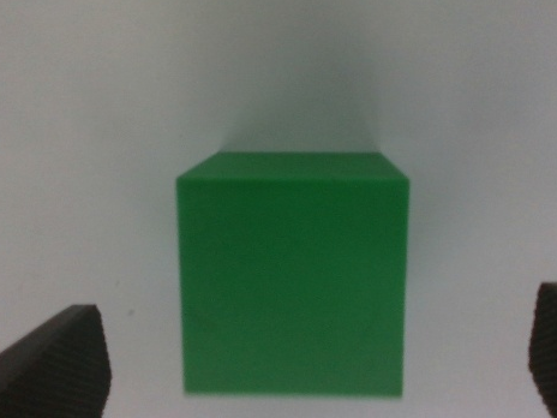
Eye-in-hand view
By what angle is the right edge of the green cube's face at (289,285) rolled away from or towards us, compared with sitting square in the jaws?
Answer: 0°.
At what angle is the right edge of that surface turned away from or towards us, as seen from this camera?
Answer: Towards us by 1°.
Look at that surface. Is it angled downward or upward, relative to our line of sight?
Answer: Downward.
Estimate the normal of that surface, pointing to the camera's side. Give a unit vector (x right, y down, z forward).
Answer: x=-0.03, y=0.18, z=-0.98
